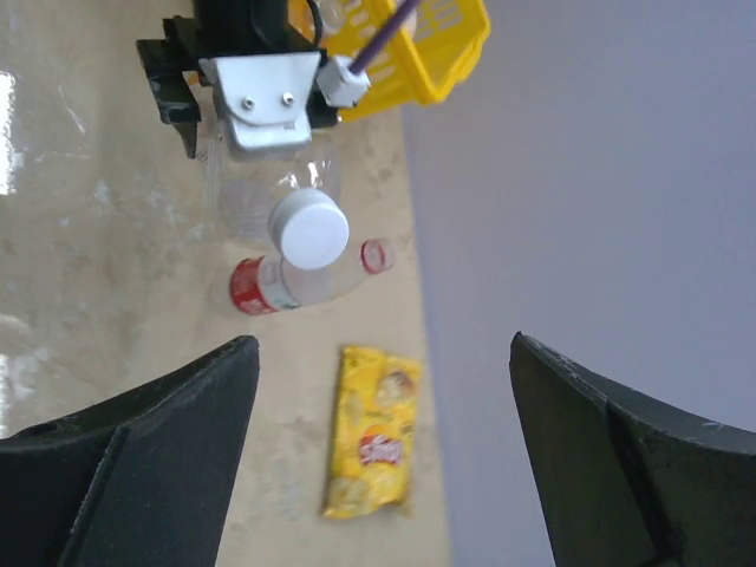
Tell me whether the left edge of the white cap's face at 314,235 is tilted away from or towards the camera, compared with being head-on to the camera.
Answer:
towards
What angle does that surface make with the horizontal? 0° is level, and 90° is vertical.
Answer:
48°
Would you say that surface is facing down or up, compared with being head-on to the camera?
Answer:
down
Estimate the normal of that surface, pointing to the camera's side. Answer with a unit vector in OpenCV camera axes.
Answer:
[0.39, 0.51, -0.77]
